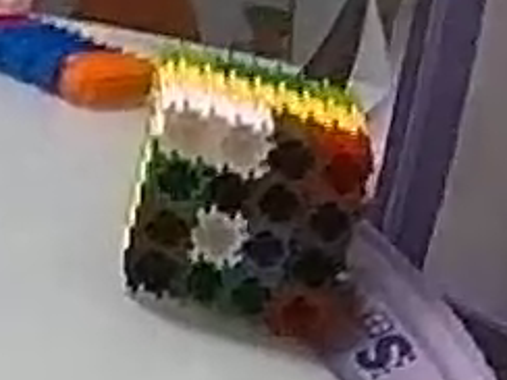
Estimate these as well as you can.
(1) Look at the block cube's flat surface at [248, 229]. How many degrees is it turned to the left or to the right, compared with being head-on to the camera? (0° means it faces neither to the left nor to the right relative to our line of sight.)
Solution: right by 1 degree
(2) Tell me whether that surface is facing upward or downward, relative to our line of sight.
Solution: down
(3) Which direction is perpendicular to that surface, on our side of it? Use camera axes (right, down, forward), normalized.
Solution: (0.03, 0.50, -0.87)
